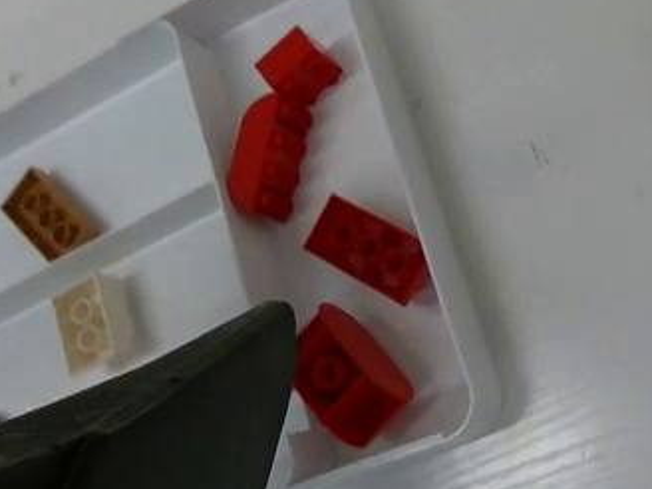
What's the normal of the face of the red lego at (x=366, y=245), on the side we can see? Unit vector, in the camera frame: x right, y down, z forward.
(-0.44, -0.13, -0.89)
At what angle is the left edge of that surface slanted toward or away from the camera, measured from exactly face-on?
24 deg away.
